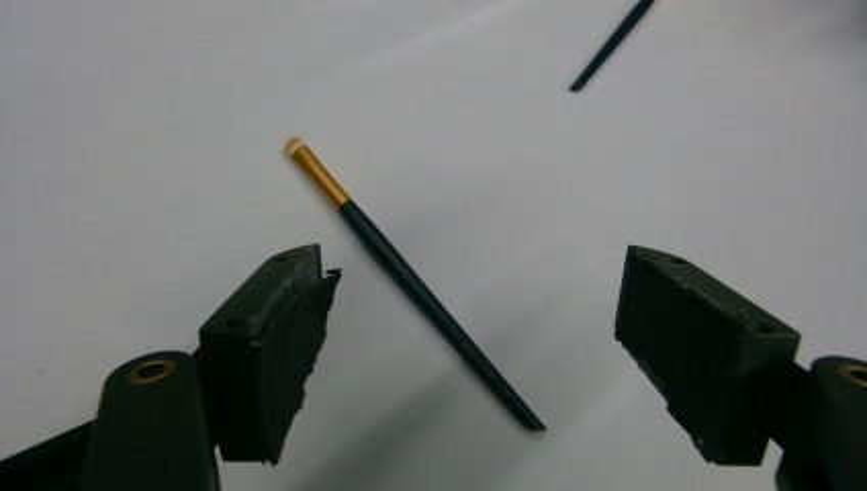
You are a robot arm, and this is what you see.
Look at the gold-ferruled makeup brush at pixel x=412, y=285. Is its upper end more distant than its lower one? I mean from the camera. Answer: yep
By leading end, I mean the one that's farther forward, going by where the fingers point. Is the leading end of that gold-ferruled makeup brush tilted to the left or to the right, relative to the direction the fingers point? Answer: to the left
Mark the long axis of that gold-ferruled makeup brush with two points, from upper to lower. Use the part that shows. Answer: x=289, y=141 and x=539, y=433
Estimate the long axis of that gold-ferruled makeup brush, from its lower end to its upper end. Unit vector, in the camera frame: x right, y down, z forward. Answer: (-0.64, -0.70, 0.33)
